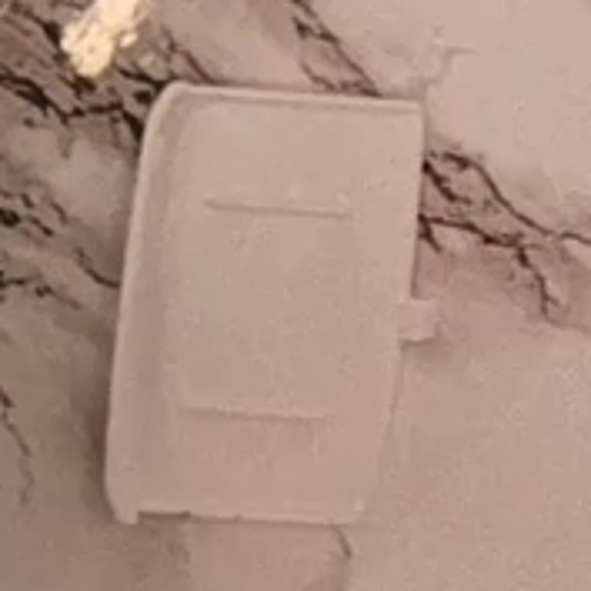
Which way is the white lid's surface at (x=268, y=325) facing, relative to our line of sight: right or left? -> Right
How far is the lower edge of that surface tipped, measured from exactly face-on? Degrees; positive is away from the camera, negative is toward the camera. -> 11
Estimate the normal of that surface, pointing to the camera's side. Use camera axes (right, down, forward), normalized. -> x=0.33, y=0.15, z=-0.93
